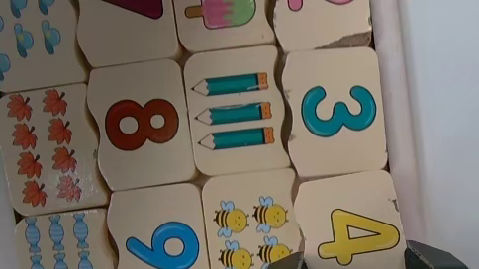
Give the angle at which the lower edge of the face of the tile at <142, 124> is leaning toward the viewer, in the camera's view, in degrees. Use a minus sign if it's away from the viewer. 12
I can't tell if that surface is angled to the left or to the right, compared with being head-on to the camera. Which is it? To the left.
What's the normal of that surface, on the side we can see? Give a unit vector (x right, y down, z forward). [-0.20, -0.19, -0.96]
